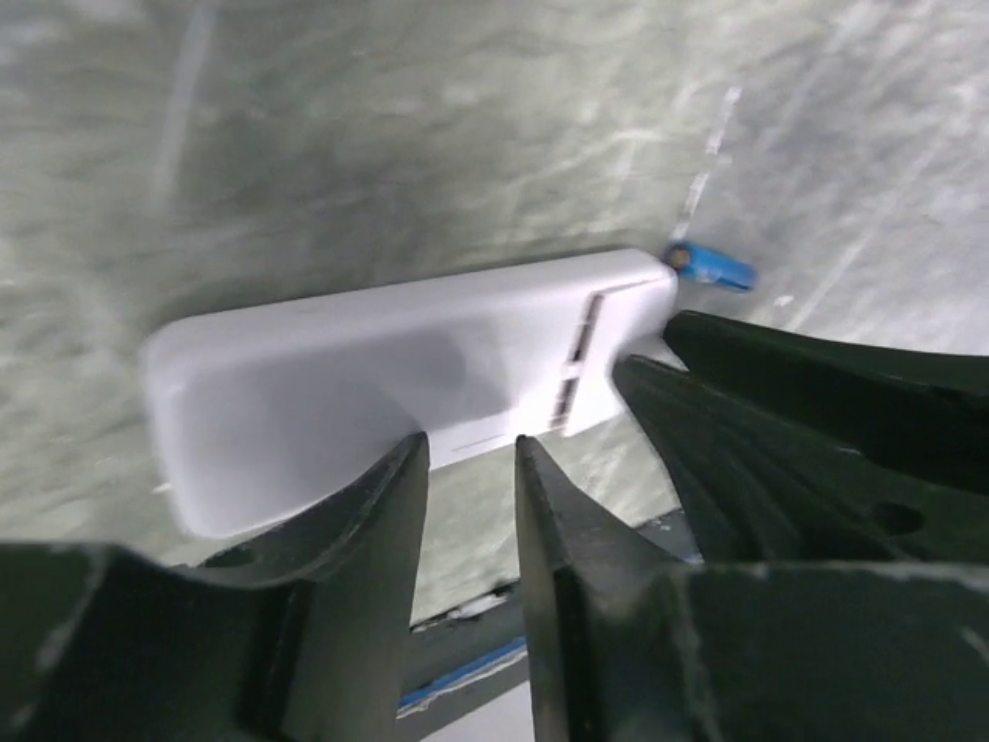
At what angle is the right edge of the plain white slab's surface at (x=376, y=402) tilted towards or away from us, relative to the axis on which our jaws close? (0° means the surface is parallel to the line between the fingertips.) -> 33 degrees away
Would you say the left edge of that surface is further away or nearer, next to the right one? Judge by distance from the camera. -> nearer
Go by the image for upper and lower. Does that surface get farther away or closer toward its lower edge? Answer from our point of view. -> farther away
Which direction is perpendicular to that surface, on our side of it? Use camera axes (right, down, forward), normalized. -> x=0.53, y=0.57, z=-0.63
